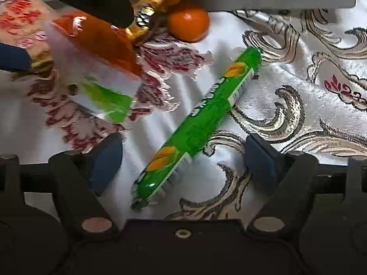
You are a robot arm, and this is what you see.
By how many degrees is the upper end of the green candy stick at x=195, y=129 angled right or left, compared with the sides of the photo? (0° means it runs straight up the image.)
38 deg right

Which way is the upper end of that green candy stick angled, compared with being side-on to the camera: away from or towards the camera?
away from the camera

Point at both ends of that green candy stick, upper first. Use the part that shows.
x=256, y=48 and x=132, y=208

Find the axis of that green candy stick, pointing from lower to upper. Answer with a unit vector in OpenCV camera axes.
[0.55, -0.70, 0.45]

